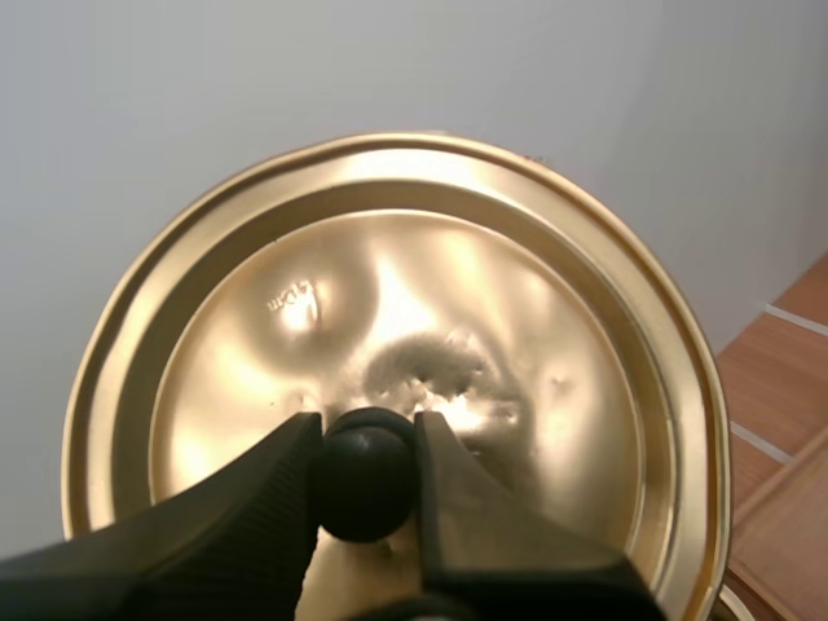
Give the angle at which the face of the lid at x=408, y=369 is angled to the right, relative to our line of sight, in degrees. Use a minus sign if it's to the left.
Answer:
-6
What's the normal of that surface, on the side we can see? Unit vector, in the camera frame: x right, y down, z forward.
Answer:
[-0.10, -0.08, -0.99]
